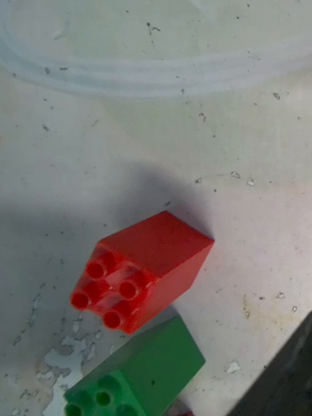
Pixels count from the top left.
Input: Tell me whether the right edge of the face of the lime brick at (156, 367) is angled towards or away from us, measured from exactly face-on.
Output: away from us
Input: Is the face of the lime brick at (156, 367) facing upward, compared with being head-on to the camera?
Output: yep
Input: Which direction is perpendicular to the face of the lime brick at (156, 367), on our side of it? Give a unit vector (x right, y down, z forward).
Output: [0.64, -0.34, -0.69]
